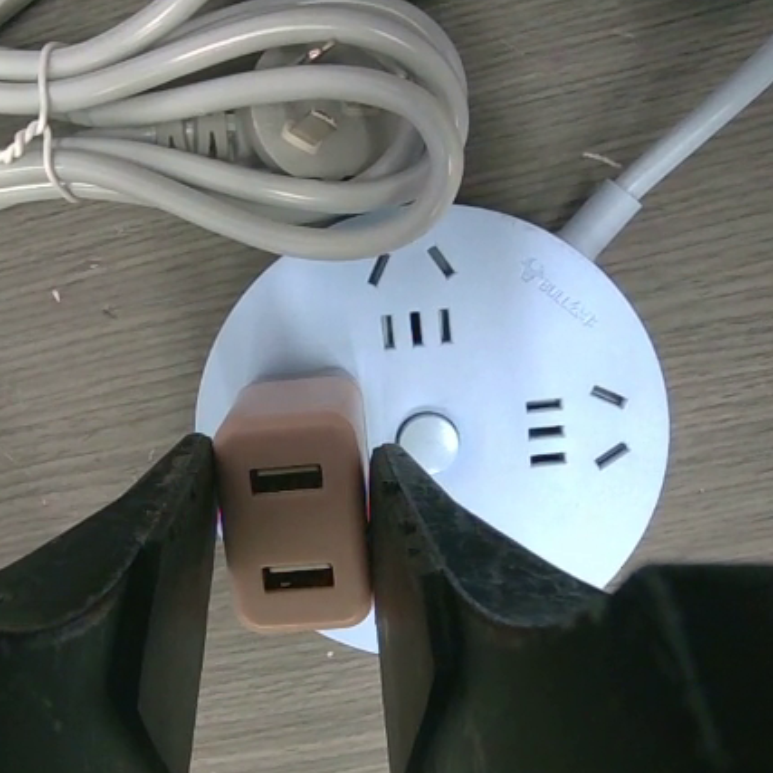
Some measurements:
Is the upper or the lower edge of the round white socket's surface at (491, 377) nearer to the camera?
upper
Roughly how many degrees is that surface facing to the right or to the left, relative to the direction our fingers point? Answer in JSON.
{"direction": "left", "degrees": 6}
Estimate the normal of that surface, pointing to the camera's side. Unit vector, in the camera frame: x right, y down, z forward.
(0.02, 0.18, -0.98)
